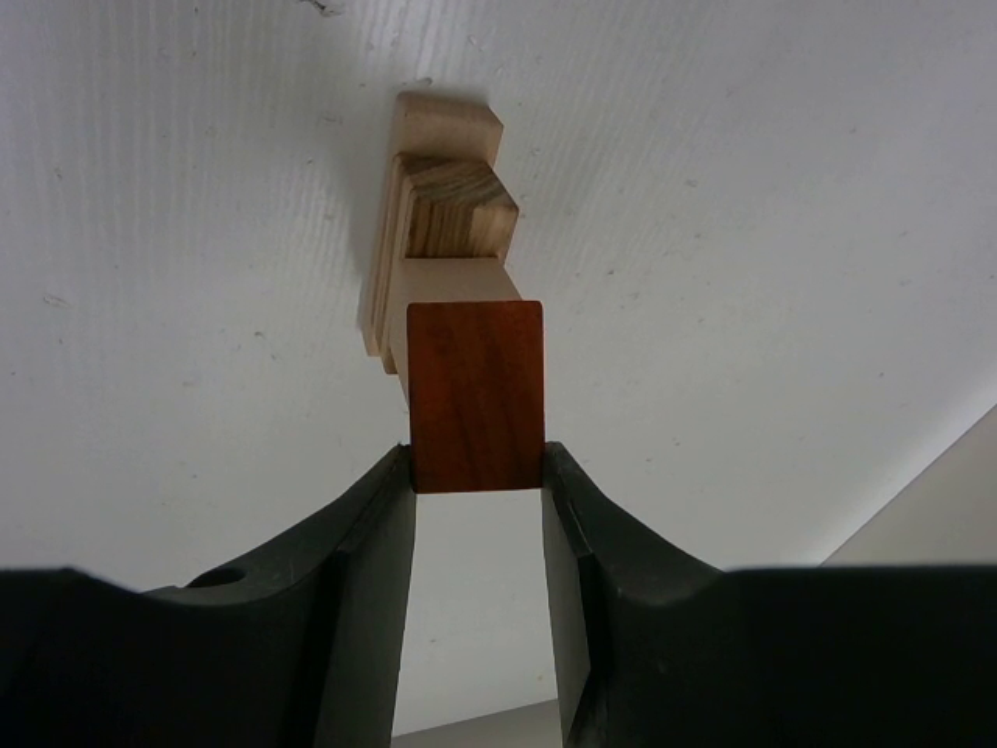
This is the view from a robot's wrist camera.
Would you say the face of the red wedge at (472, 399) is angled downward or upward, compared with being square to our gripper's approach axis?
upward
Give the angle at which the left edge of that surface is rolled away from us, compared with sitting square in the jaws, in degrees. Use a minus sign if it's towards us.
-4
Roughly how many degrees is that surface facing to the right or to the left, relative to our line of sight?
to the right by 2 degrees
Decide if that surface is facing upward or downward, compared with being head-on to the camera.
downward
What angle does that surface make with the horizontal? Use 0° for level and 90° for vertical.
39 degrees
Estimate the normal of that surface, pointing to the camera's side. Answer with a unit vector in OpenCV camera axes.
(0.07, 0.13, -0.99)
